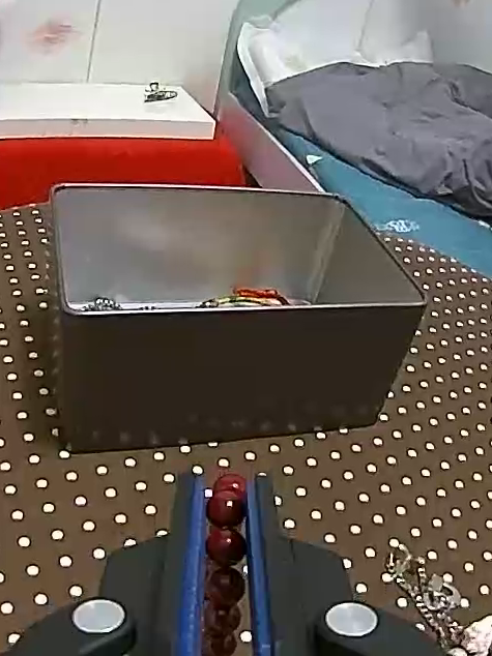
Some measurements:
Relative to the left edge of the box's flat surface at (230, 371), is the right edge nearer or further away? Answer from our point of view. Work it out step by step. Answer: Normal (right, down, forward): x=0.28, y=0.62, z=-0.73
Result: Further away.
